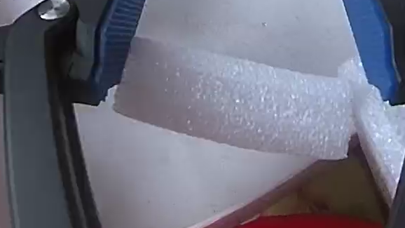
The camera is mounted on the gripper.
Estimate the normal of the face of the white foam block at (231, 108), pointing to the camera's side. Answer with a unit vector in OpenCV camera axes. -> (-0.02, 0.18, -0.98)
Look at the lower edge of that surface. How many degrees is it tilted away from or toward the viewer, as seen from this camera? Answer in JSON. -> {"direction": "away", "degrees": 10}
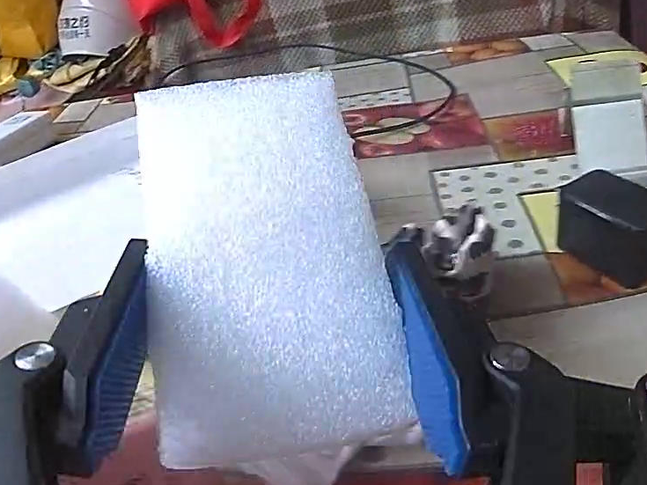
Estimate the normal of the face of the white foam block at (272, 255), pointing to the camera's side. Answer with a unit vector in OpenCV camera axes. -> (0.05, -0.35, -0.93)
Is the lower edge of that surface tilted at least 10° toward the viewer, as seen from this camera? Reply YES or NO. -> YES
